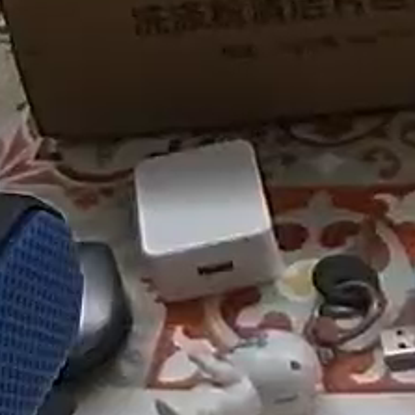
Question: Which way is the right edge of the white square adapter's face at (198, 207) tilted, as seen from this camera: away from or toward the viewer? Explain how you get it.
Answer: Normal (right, down, forward): [-0.20, -0.74, -0.64]
Result: Toward

